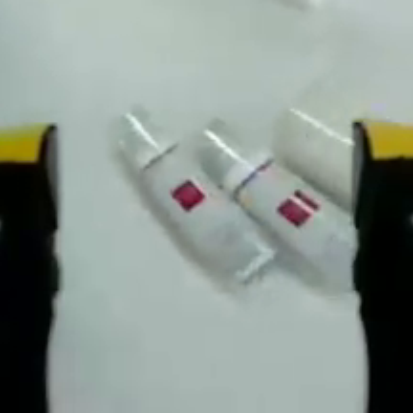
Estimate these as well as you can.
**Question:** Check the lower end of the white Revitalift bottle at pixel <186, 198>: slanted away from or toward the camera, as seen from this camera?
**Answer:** Toward the camera.

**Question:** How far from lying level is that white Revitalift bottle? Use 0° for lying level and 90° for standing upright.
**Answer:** 0 degrees.

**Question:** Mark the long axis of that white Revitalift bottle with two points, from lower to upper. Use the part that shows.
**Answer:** <259, 272> and <120, 117>

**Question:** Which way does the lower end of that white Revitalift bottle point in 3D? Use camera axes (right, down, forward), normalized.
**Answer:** (0.60, 0.69, -0.40)

